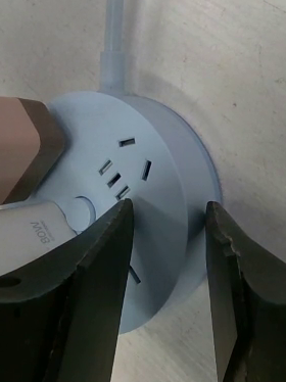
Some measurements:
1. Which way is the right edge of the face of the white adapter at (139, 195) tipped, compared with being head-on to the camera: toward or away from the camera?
Toward the camera
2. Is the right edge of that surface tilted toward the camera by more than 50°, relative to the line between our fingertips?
No
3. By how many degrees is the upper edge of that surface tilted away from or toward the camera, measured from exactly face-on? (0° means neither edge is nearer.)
7° toward the camera
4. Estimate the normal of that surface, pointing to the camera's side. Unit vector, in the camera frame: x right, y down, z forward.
x=-0.55, y=0.09, z=-0.83
